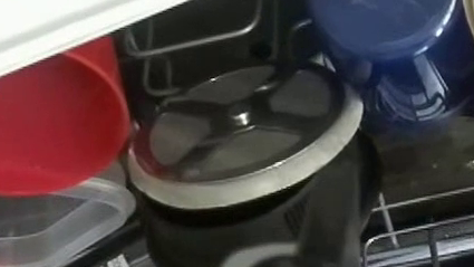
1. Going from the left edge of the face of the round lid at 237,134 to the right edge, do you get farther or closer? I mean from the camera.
closer
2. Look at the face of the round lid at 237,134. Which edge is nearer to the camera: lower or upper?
lower
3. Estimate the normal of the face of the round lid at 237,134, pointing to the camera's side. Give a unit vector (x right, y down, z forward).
(-0.30, -0.75, -0.59)
